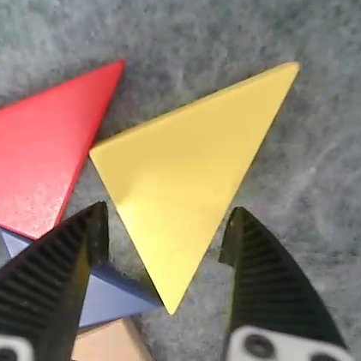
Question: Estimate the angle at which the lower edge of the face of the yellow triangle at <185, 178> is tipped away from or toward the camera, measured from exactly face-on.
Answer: 21 degrees away from the camera

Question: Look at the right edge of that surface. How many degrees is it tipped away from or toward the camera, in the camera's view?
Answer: 3 degrees away from the camera

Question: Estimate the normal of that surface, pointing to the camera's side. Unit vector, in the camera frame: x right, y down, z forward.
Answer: [0.04, 0.36, -0.93]

